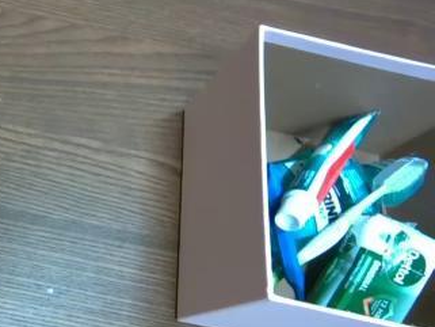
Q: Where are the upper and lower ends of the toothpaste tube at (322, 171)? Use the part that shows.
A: (366, 107) and (282, 229)
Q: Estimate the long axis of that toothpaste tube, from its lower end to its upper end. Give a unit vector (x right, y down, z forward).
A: [0.43, -0.53, 0.73]
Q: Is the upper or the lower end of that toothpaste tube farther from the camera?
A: upper
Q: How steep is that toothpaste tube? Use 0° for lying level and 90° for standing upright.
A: 6 deg
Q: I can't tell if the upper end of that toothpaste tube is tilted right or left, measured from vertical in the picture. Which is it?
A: right
